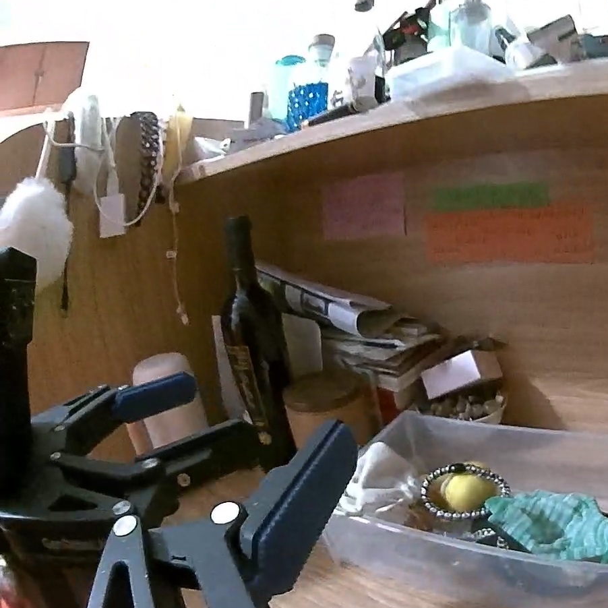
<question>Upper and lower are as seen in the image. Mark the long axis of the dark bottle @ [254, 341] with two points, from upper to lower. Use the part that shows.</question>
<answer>[240, 216] and [283, 464]</answer>
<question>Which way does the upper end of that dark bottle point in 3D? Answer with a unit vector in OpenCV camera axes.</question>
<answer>[-0.14, -0.99, -0.02]</answer>
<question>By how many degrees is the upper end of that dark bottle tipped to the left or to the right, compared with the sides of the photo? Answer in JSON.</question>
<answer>{"direction": "left", "degrees": 10}</answer>
